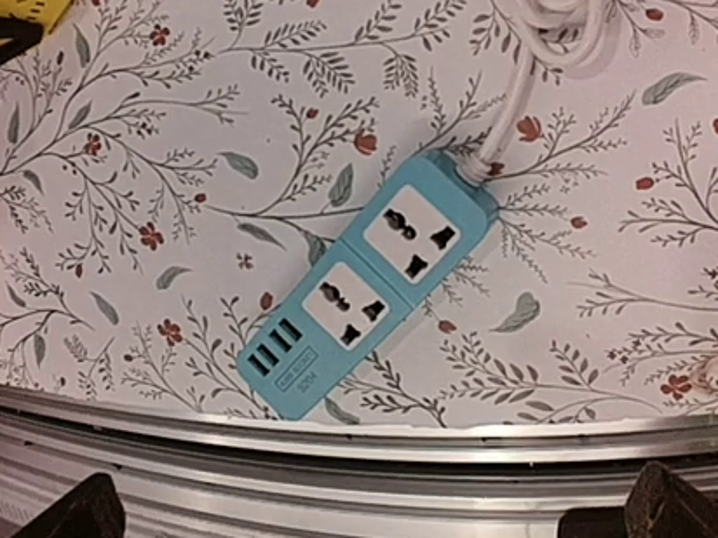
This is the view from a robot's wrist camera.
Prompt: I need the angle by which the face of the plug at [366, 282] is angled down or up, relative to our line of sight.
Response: 17° down

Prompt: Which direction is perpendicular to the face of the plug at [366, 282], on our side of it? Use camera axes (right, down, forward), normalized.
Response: x=-0.35, y=0.26, z=-0.90

